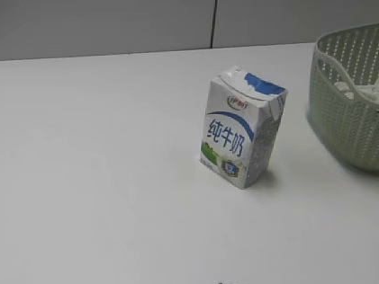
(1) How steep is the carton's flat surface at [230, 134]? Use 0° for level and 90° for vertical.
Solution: 87°.
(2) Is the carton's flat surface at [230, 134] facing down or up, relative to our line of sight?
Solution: Down.
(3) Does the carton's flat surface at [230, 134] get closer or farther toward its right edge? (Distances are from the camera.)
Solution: Closer.
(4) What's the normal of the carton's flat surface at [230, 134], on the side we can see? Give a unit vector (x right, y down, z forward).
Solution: (-0.69, 0.39, -0.60)
